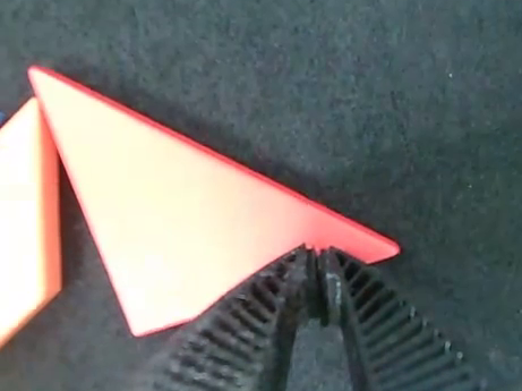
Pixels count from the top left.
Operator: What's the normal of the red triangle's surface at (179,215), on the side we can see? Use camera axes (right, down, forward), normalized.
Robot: [-0.17, 0.15, -0.97]
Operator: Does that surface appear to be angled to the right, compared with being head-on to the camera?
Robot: no
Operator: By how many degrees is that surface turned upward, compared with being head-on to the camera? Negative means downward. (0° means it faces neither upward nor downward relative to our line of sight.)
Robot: -12
